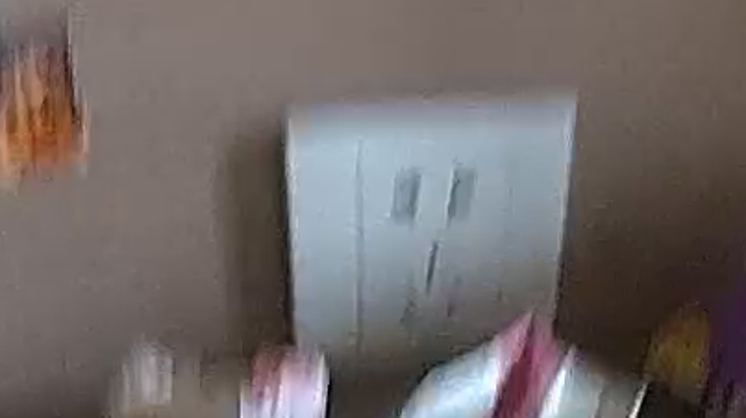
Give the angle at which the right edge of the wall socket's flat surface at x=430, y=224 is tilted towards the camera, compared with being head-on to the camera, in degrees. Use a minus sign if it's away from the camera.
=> -16
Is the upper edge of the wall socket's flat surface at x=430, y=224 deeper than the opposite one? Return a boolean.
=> False
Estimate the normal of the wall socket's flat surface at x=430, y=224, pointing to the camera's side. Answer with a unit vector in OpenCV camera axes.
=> [0.21, 0.41, -0.89]
